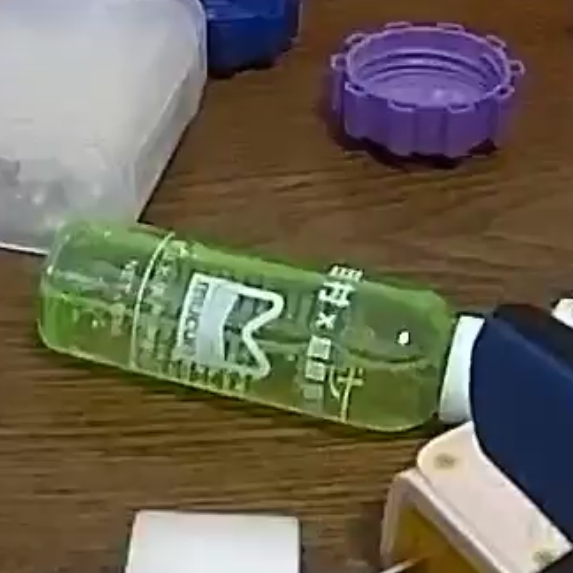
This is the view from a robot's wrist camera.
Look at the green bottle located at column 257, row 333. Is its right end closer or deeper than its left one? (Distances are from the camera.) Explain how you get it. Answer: Ends: right column 475, row 376; left column 39, row 283
Axis, left to right (right, down, forward): [0.96, 0.20, -0.20]
Result: closer
